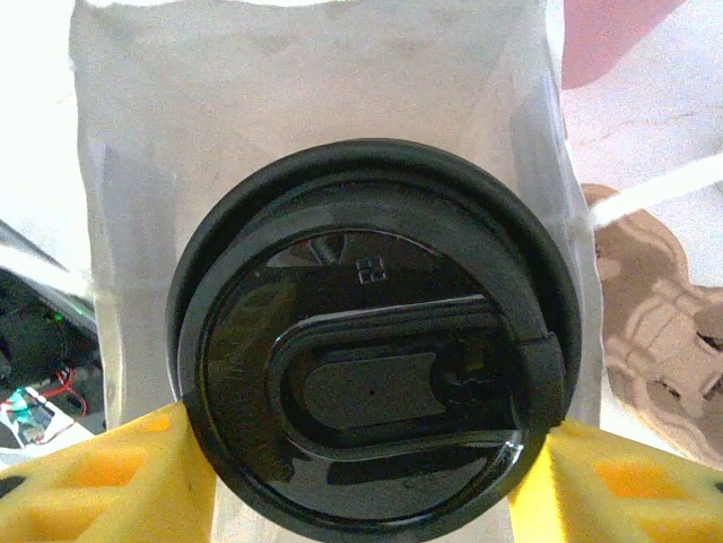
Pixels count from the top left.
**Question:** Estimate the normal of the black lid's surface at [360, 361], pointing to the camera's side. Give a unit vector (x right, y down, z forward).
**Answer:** (-0.11, 0.19, -0.97)

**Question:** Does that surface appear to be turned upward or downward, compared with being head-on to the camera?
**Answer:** down

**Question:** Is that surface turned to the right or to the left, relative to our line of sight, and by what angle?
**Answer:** left by 7 degrees

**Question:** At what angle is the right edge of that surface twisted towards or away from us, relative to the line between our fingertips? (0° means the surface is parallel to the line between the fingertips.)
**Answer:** towards by 6 degrees

